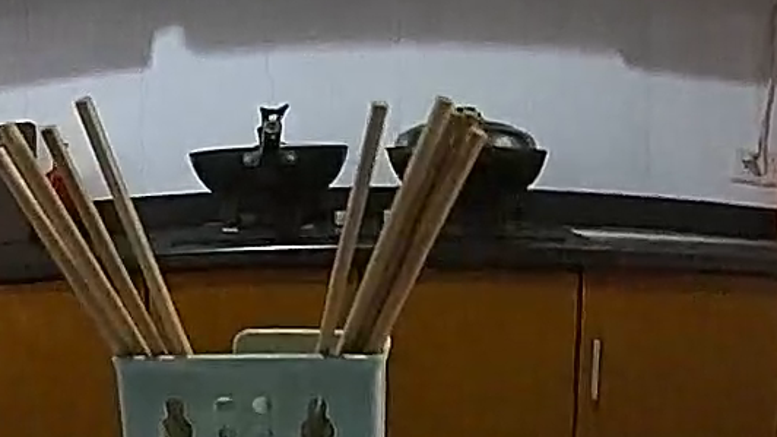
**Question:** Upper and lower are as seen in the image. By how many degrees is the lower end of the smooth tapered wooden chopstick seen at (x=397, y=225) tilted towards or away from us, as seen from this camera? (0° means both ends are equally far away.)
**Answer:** 24° away

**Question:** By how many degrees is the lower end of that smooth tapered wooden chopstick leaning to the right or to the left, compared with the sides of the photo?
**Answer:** 22° left

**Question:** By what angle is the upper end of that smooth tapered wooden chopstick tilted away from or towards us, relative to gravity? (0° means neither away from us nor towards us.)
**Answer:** 24° towards

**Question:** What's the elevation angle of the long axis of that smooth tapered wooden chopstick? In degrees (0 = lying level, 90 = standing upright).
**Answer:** 60°

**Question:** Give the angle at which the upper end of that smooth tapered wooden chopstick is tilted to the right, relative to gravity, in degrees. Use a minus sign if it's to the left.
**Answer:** 21

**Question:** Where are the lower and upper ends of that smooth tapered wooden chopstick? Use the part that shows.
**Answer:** (x=346, y=352) and (x=449, y=99)

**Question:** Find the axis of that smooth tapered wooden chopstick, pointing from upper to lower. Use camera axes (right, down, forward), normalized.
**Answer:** x=-0.33, y=0.86, z=0.39

